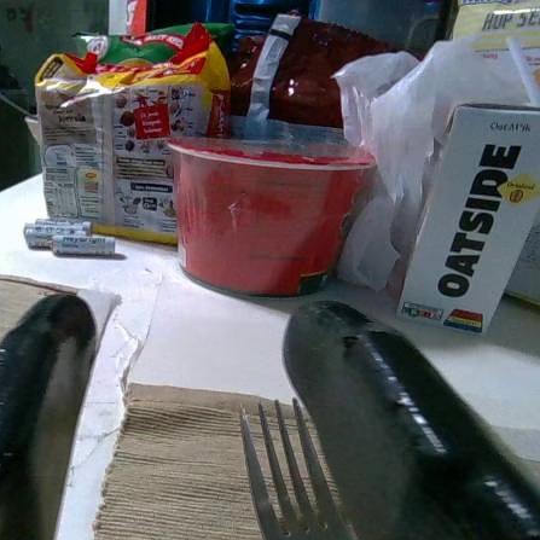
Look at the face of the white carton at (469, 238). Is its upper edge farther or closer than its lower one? closer
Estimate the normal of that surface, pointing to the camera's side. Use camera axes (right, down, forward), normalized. x=-0.29, y=0.41, z=-0.87
